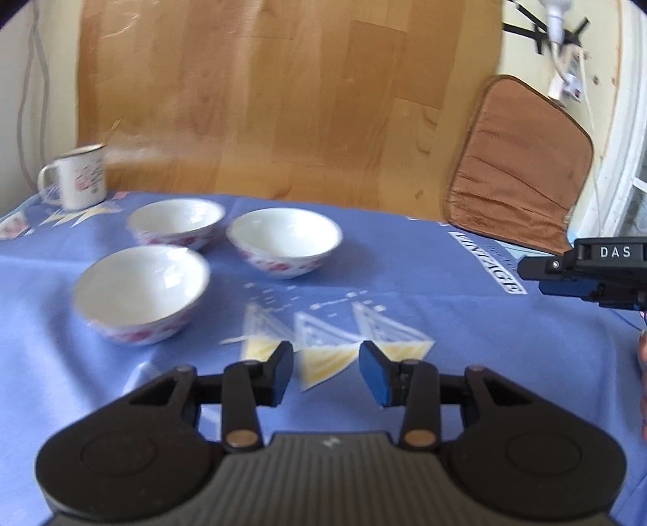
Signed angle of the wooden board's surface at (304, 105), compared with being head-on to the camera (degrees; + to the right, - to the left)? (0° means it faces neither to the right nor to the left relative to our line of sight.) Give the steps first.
Normal (right, down, forward): [0.06, 0.52, -0.85]
Result: 0
